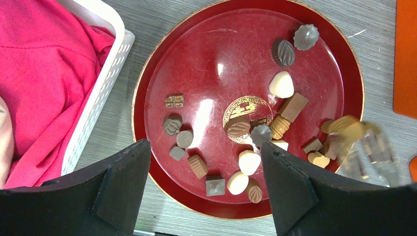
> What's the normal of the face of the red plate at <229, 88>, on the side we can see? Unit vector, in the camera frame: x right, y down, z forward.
x=0.09, y=0.31, z=-0.95
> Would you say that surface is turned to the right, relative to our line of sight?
yes
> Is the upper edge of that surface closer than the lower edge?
yes
